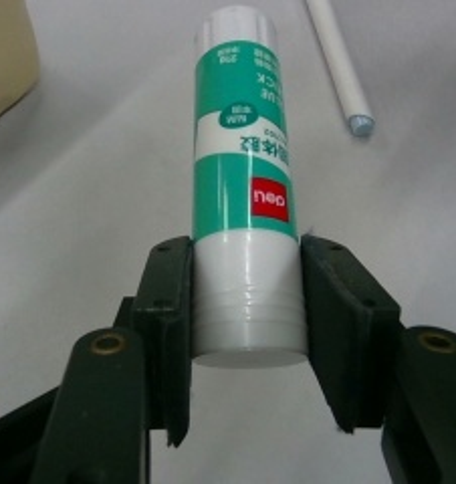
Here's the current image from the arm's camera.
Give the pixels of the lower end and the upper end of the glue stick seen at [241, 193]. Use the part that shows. [248, 367] and [232, 6]
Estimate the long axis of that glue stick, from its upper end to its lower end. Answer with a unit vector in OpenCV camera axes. (0.03, 0.92, -0.40)
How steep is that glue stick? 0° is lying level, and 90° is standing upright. 0°
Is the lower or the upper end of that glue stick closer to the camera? Lower
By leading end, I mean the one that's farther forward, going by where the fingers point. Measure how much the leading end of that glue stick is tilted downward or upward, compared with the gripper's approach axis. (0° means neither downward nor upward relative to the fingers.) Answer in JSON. {"direction": "up", "degrees": 48}
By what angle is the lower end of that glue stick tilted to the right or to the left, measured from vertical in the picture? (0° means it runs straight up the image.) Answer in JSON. {"direction": "right", "degrees": 3}
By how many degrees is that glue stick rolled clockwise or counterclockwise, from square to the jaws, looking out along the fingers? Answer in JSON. {"direction": "CCW", "degrees": 1}
